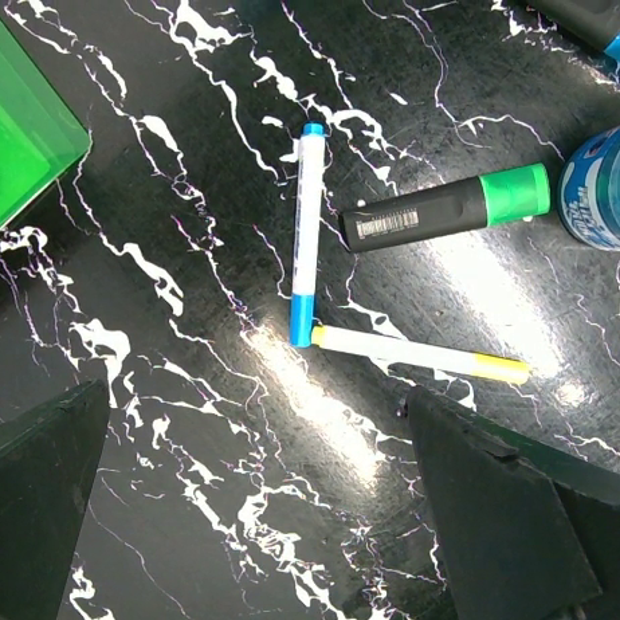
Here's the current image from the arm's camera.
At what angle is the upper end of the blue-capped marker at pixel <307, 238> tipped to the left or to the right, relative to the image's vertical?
4 degrees right

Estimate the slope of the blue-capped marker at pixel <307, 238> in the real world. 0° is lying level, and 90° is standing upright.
2 degrees

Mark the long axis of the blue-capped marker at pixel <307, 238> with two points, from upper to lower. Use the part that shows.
<314, 122> and <300, 347>

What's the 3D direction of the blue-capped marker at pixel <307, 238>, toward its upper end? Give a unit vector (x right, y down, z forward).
[0.07, -0.99, -0.12]

